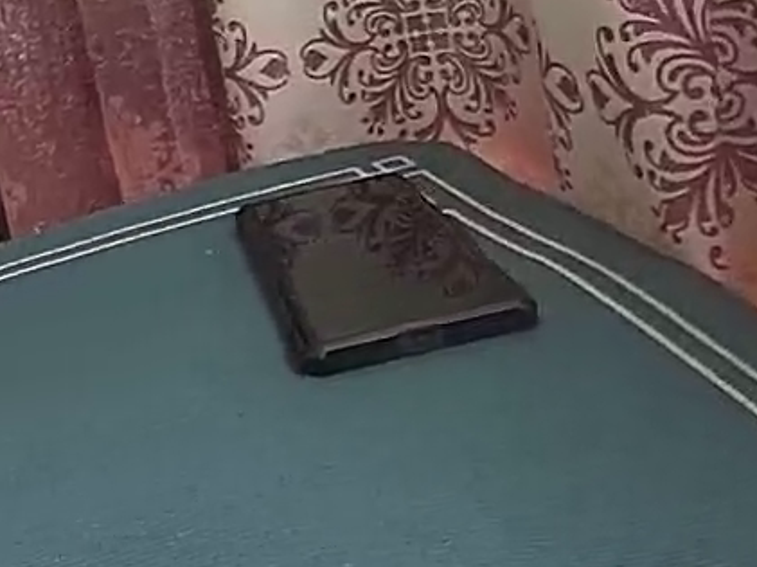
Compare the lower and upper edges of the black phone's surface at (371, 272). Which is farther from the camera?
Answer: The upper edge
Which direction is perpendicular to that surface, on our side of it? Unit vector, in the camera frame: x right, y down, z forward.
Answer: x=-0.15, y=-0.91, z=-0.39
